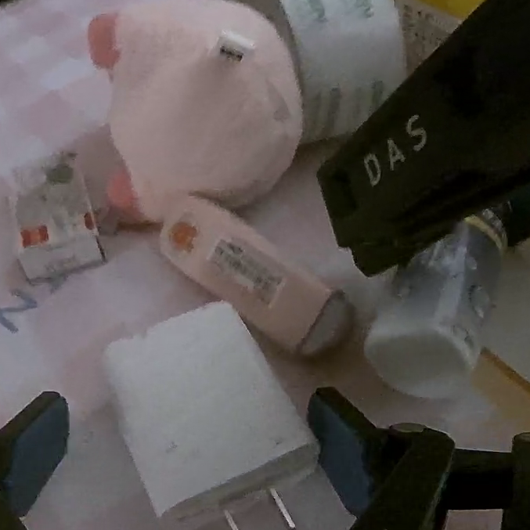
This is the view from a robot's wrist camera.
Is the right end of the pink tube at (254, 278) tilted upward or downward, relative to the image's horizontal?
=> Down
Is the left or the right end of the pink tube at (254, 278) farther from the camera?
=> Left
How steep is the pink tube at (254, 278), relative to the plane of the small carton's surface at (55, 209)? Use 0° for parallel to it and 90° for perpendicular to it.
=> 1 deg
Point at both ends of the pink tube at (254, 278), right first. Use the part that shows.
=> (339, 345) and (168, 212)
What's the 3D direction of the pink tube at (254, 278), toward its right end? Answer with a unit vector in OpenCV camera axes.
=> x=0.70, y=0.53, z=-0.47
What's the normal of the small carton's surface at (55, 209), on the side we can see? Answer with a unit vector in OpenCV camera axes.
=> x=0.01, y=-0.65, z=-0.76
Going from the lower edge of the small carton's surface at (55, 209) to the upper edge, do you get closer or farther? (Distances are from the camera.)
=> Farther
